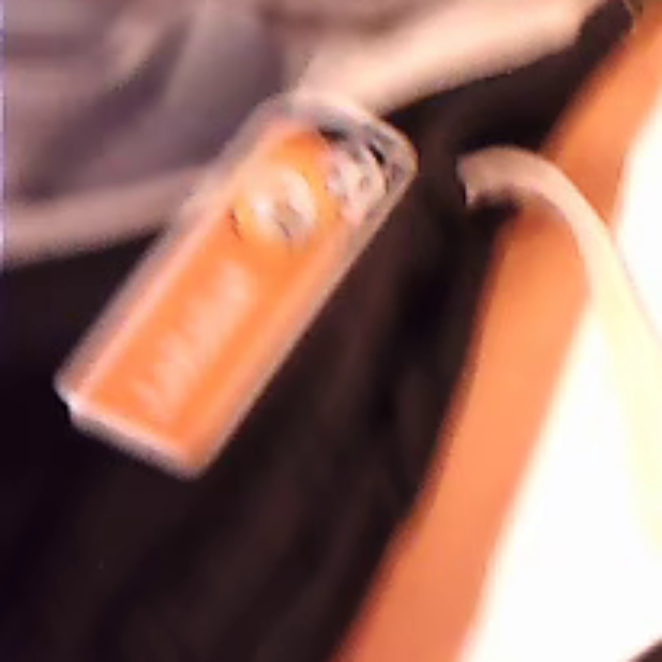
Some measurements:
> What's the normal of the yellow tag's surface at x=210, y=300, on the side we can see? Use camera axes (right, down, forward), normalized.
[-0.06, -0.10, -0.99]
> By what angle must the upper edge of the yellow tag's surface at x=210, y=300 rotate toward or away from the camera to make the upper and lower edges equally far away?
turn it toward the camera by 7 deg
